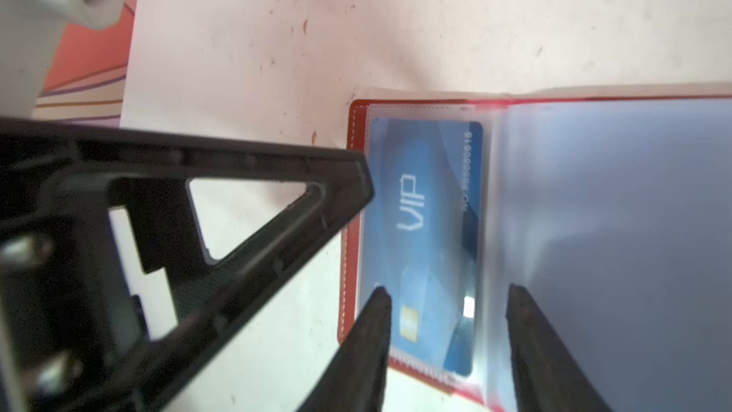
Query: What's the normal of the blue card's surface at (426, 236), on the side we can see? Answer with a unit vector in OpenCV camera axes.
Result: (-0.68, 0.13, -0.72)
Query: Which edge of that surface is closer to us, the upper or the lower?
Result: Upper
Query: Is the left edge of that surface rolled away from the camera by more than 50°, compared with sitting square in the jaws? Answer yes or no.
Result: No
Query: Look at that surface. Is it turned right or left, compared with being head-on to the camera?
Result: Left
